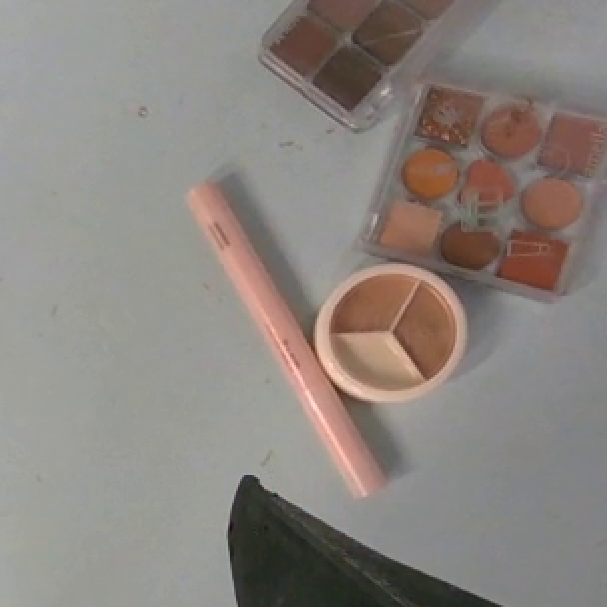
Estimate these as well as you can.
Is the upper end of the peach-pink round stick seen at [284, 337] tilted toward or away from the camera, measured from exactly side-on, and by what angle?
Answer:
Away by 4 deg
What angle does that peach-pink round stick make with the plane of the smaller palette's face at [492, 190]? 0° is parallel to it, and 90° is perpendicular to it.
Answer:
1 deg
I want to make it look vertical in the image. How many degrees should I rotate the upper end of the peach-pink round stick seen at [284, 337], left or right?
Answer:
Turn it right by 30 deg
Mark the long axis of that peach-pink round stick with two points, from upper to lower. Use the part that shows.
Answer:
[197, 185] and [373, 493]
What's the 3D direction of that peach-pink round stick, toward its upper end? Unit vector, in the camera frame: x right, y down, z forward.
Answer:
[-0.49, -0.87, 0.10]
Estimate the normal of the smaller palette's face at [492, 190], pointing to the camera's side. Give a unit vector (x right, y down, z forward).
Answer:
[0.09, -0.18, -0.98]
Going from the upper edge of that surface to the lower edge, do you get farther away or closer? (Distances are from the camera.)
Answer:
Closer
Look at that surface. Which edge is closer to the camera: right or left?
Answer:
Left
